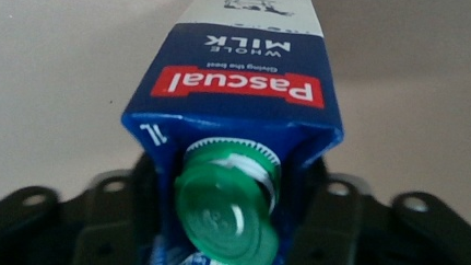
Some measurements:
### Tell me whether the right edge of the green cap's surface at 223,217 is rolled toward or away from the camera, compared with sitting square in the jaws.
toward the camera

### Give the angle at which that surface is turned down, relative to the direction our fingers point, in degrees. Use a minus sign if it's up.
7

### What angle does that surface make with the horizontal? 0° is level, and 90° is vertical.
10°

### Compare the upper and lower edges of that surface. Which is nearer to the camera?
the upper edge

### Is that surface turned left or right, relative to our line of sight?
left

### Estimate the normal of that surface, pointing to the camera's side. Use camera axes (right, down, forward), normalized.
x=-0.28, y=0.46, z=-0.84

